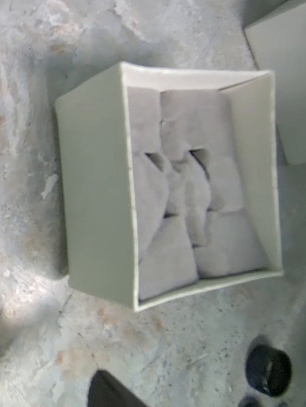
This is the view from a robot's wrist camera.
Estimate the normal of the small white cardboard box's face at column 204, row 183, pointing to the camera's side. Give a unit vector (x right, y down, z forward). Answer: [0.79, -0.18, -0.58]
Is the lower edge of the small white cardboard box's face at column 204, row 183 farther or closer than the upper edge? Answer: closer
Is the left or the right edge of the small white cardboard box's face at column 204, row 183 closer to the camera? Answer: the left edge
